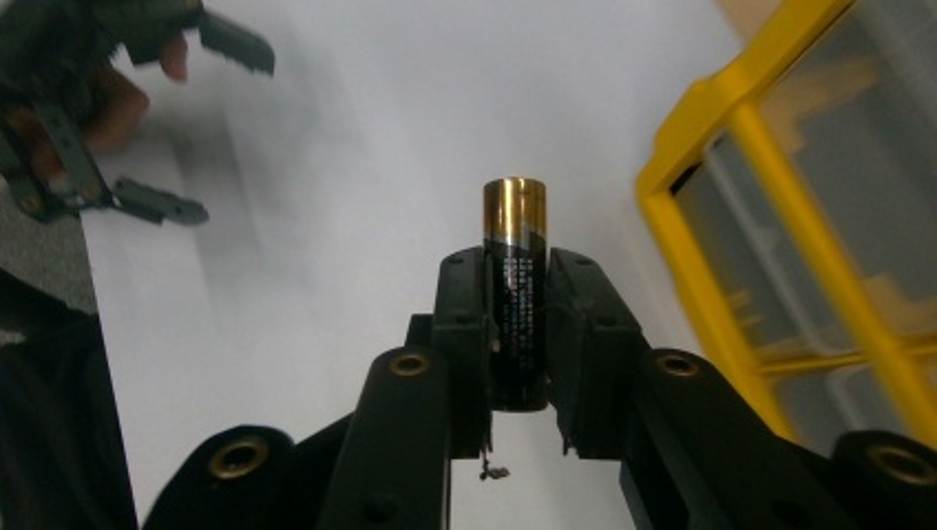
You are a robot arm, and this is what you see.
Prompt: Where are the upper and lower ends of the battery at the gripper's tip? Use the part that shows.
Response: (516, 177) and (516, 410)

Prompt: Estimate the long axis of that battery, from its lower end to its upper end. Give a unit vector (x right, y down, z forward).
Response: x=0.00, y=-1.00, z=0.01

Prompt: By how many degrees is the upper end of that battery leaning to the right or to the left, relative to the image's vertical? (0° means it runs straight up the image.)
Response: 0 deg

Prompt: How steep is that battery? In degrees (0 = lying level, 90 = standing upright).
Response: 16 deg

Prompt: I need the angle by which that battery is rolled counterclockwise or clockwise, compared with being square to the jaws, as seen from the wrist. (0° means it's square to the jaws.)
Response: 0 deg

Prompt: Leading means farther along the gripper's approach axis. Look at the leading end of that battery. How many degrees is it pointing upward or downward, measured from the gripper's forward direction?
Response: upward by 71 deg

